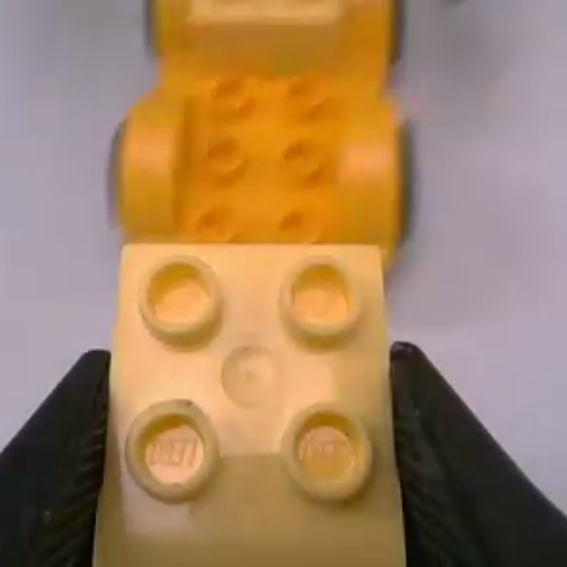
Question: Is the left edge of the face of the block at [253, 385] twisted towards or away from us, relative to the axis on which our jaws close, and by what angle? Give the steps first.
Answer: Normal (right, down, forward): (0.05, -0.26, -0.96)
Line between the fingertips: (1.00, -0.01, 0.04)
Result: towards by 1°

